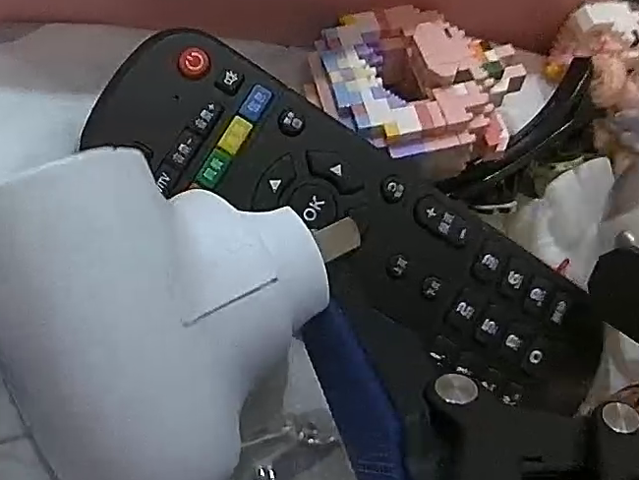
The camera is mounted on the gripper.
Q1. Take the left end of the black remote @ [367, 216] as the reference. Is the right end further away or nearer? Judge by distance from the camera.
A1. further away

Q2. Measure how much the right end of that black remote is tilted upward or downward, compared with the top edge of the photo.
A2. downward by 36 degrees

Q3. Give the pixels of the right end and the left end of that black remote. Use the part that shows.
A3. [593, 385] and [130, 50]

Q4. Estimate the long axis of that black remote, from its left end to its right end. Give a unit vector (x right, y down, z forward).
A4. (0.80, 0.57, 0.20)

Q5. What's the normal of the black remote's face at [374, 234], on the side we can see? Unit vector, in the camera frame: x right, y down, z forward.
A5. (0.27, -0.04, -0.96)

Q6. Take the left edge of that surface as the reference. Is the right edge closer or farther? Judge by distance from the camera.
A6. farther

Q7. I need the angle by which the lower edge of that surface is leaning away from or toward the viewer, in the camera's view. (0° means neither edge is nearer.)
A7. toward the viewer by 3 degrees

